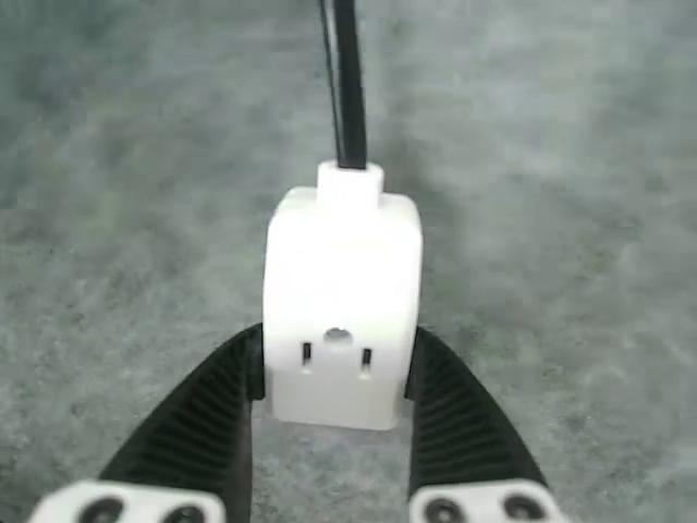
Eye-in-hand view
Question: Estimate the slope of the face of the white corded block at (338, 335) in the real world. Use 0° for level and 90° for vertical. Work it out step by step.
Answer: Normal (right, down, forward): x=0.00, y=0.43, z=-0.90
Up: x=-0.01, y=0.40, z=-0.92
Result: 2°.

